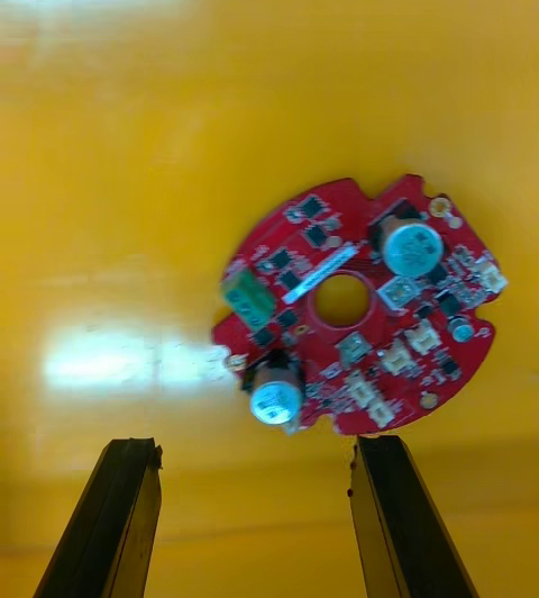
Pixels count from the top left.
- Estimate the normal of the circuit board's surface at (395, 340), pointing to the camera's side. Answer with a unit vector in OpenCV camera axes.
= x=0.01, y=0.40, z=-0.92
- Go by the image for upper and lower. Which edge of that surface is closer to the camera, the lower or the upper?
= Upper
